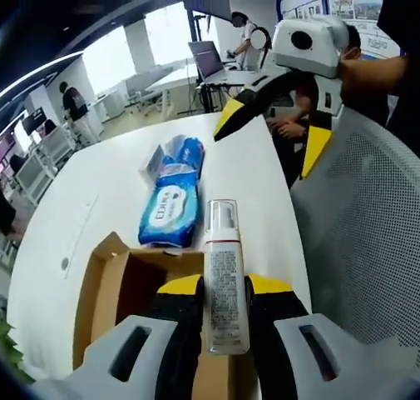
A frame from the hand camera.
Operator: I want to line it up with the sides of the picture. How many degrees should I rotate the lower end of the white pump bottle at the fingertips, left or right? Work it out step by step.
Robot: Ends: lower (229, 355); upper (221, 199)
Result: turn it left by 3°
